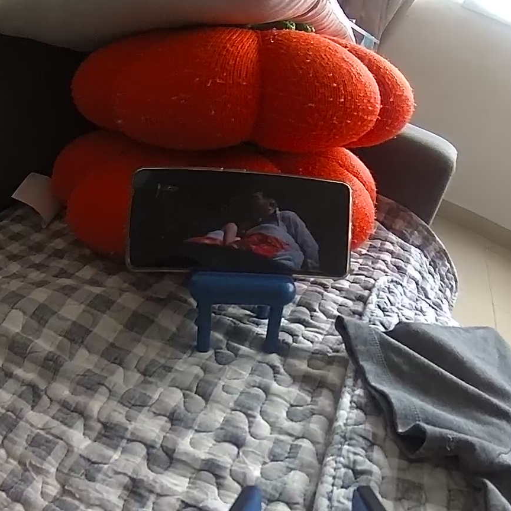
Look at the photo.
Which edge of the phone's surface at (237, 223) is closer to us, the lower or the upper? the lower edge
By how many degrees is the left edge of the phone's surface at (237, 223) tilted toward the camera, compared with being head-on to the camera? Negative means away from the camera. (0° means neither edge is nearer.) 7
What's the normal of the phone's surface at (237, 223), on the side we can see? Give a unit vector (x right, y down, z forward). x=0.15, y=-0.10, z=-0.98
